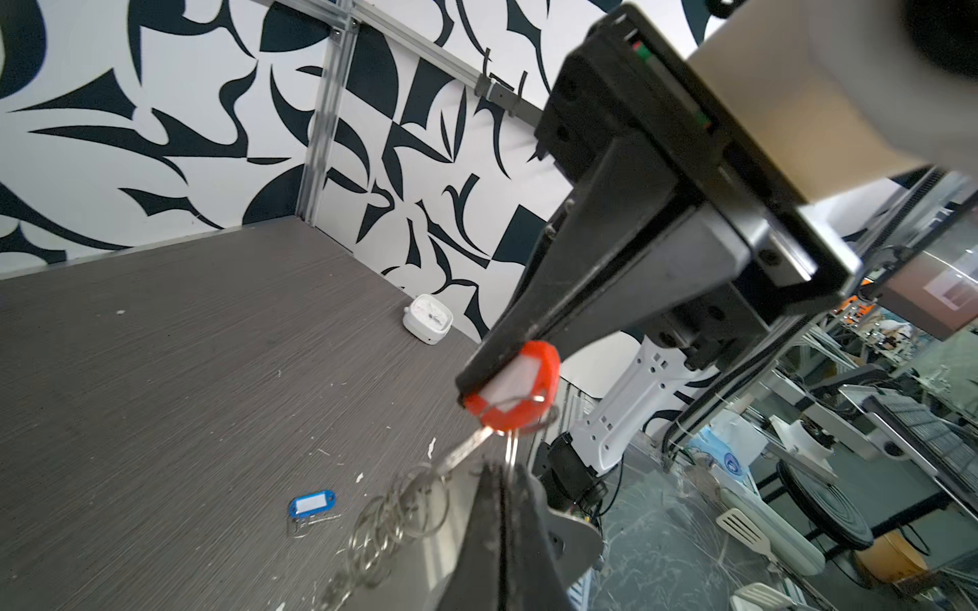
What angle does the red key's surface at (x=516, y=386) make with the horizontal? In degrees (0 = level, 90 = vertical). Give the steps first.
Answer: Normal (right, down, forward): [-0.63, -0.52, -0.57]
Up: [0.42, -0.76, -0.49]
Result: 66 degrees
